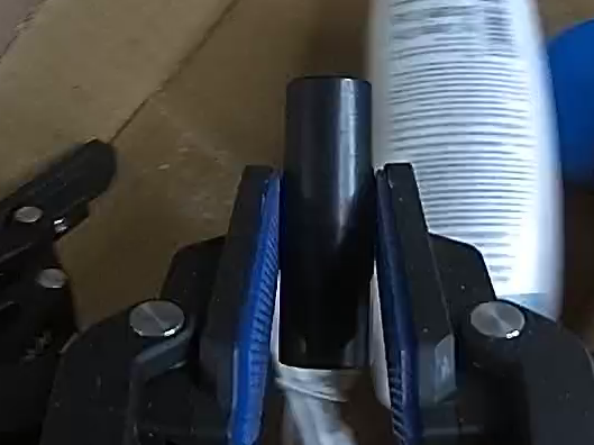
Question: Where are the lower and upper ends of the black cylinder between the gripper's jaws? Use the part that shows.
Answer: <322, 368> and <330, 76>

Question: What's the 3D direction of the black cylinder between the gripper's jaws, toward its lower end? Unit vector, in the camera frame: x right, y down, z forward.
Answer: [-0.03, 1.00, 0.05]

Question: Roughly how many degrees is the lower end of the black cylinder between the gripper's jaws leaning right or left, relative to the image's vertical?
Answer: 2° left

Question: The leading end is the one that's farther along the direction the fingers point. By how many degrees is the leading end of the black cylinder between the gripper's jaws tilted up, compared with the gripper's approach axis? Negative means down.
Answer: 61

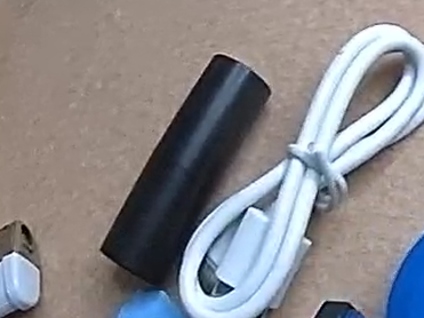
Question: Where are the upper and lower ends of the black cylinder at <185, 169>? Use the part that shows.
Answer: <248, 66> and <128, 274>

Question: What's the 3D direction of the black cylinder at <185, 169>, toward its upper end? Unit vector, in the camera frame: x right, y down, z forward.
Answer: [0.51, -0.84, 0.15]

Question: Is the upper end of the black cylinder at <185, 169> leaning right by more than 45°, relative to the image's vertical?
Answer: no

